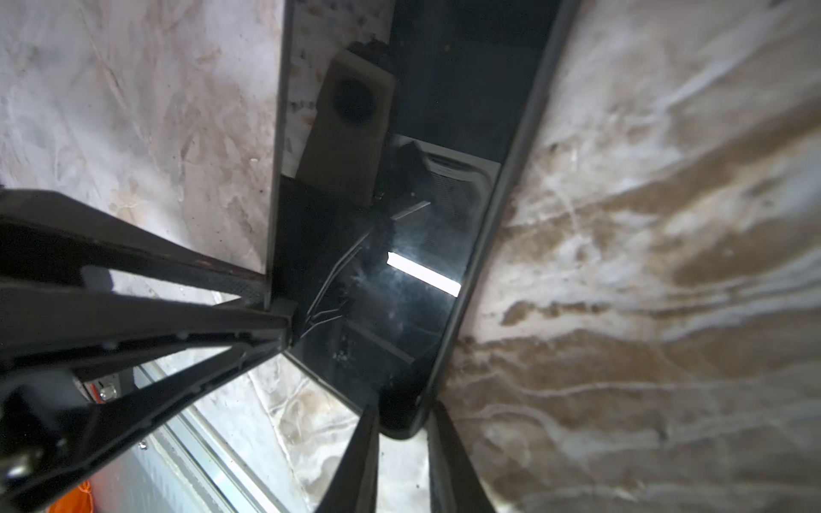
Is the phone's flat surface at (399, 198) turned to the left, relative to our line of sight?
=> Yes
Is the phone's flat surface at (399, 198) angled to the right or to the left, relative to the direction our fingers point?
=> Left
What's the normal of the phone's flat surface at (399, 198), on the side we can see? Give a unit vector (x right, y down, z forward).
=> [-0.48, 0.18, -0.86]
